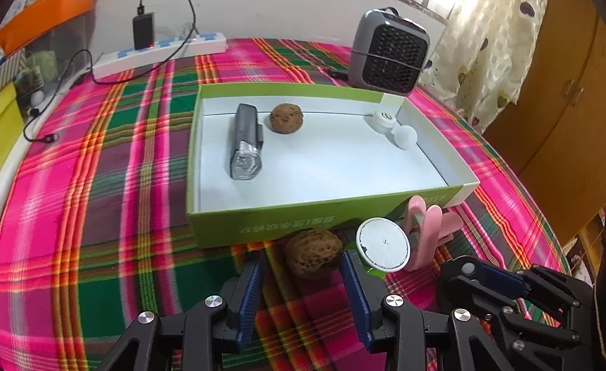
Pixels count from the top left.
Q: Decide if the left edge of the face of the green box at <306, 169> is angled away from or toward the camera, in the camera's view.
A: Toward
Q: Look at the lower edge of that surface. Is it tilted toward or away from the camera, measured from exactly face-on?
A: Toward
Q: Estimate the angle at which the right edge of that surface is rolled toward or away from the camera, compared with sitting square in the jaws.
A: 11° away
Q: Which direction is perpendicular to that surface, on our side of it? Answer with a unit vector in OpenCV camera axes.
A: [0.20, -0.64, -0.74]
